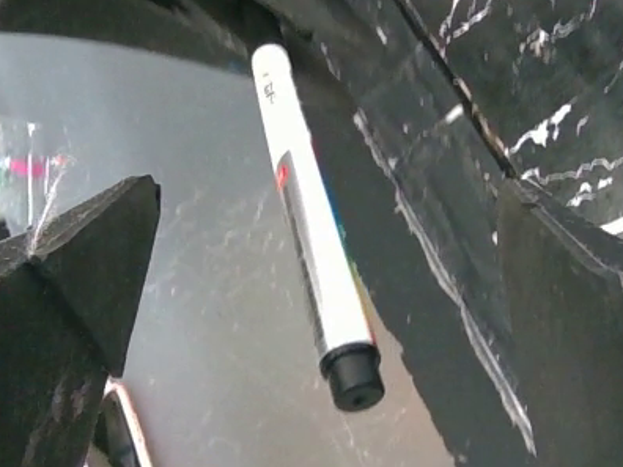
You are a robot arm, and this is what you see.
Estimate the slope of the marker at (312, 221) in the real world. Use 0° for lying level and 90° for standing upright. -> 23 degrees
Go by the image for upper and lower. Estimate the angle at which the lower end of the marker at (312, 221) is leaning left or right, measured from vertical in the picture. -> 16 degrees right
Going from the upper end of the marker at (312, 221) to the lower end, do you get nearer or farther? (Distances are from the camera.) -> nearer
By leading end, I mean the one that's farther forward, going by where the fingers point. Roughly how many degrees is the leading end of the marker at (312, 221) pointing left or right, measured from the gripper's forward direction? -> 14 degrees left
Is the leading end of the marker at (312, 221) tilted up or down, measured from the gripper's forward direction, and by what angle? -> 11 degrees down
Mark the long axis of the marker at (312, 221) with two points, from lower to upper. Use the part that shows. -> (365, 409) and (263, 45)
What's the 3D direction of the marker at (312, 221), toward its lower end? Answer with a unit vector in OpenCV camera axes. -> (0.21, 0.73, -0.65)
